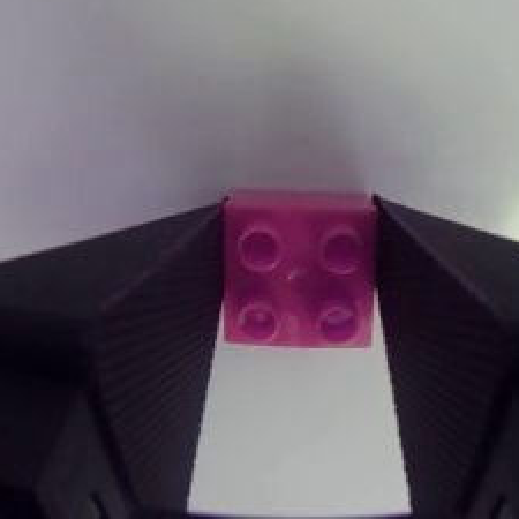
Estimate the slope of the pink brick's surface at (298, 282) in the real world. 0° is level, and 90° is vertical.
3°
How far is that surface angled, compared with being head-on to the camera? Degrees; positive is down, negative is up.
23
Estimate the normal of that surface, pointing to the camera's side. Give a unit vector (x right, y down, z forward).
(-0.10, 0.34, -0.93)
